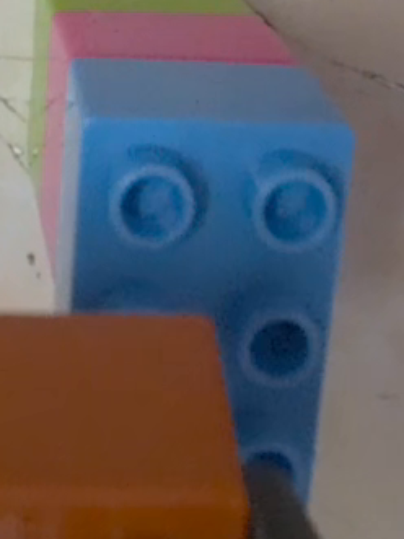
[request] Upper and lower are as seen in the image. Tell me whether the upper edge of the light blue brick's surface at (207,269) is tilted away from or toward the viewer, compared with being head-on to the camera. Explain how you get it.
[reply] Normal (right, down, forward): [0.18, 0.40, -0.90]
Result: toward the viewer
